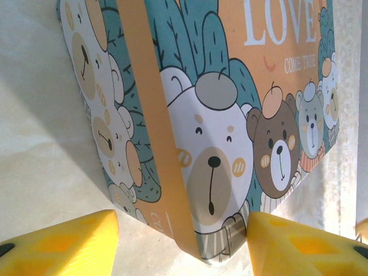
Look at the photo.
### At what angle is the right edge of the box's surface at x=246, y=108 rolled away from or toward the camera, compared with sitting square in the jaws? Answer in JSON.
{"direction": "away", "degrees": 41}

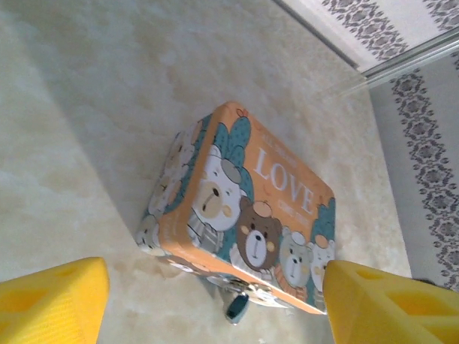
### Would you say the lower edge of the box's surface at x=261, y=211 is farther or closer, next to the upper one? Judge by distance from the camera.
closer

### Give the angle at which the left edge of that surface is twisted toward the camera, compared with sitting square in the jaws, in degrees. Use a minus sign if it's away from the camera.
41

